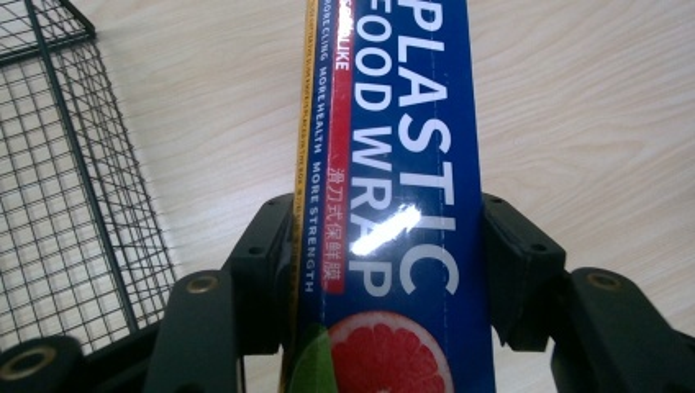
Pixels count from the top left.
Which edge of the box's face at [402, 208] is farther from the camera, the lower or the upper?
the upper edge
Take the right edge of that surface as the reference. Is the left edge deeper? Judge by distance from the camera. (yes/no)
no
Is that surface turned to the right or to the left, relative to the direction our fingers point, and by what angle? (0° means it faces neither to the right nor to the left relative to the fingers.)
to the right by 10 deg
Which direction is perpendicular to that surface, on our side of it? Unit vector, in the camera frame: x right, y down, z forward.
x=0.15, y=-0.30, z=-0.94
